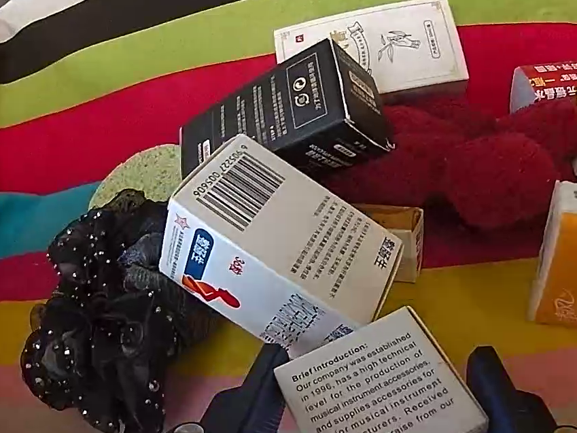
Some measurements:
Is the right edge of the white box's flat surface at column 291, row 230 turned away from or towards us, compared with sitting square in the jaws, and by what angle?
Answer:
away by 29°
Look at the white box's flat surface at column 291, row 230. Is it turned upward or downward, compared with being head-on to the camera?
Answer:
up
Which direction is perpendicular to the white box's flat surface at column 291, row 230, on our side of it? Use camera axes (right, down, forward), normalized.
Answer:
(0.34, -0.55, -0.76)
